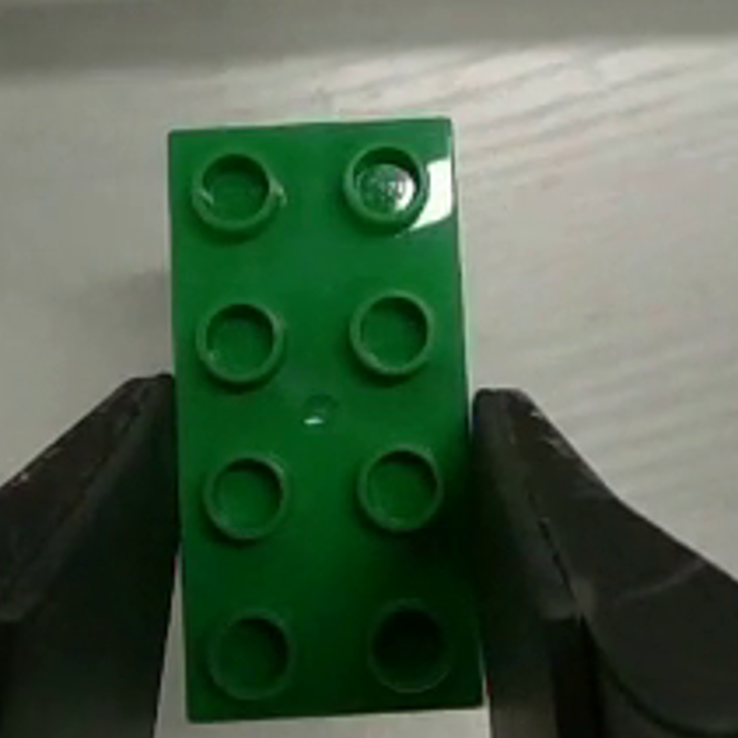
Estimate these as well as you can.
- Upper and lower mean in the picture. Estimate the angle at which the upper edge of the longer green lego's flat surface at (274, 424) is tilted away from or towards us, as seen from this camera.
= Away from us by 1°
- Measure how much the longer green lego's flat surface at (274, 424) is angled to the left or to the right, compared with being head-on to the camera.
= To the left by 6°
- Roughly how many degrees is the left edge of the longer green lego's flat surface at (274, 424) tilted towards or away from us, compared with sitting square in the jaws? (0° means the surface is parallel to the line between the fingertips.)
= 0°
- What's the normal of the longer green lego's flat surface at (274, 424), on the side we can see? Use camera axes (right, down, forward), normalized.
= [-0.04, -0.05, -1.00]
